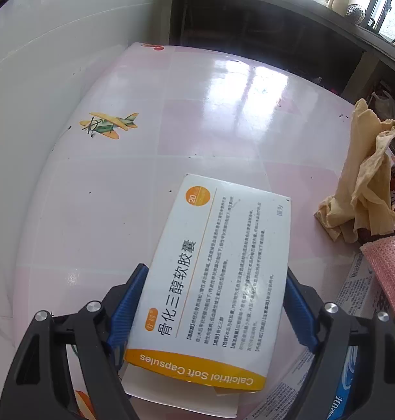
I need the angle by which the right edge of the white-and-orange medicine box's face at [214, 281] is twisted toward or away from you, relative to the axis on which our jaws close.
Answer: 1° away
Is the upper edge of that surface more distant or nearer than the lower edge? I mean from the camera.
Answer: more distant
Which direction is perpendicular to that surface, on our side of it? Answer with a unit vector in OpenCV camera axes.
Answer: [-0.02, -0.55, -0.83]
